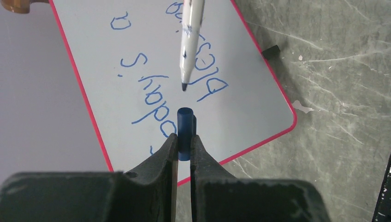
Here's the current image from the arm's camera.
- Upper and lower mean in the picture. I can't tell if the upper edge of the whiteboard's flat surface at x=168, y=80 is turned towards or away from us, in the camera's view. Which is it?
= Away.
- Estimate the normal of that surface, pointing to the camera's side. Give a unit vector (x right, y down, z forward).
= (0.10, -0.23, -0.97)
